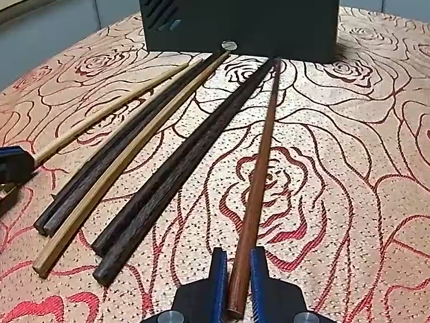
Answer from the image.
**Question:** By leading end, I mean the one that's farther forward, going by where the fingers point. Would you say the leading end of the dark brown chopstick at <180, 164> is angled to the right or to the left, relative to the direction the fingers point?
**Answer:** To the right

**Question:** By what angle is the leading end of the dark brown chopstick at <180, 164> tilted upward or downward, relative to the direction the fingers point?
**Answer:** Upward by 27 deg

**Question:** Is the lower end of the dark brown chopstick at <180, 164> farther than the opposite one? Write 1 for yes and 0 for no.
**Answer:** 0

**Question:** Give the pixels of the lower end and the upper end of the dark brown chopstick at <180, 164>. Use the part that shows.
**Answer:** <91, 276> and <276, 57>

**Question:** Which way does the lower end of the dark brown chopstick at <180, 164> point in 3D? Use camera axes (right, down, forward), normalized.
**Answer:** x=-0.43, y=0.58, z=-0.69

